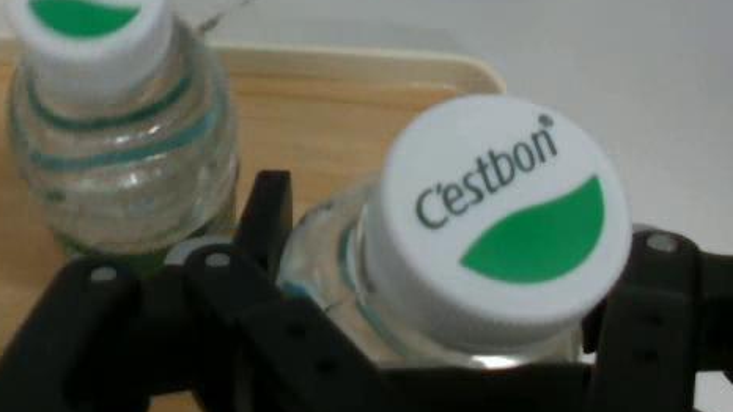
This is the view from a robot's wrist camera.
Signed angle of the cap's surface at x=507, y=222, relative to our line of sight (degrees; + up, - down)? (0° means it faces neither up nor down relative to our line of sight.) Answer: 27
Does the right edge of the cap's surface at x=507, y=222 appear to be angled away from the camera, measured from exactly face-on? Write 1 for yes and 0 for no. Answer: 1
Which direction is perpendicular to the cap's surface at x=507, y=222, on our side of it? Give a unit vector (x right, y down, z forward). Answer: x=0.09, y=-0.46, z=-0.88
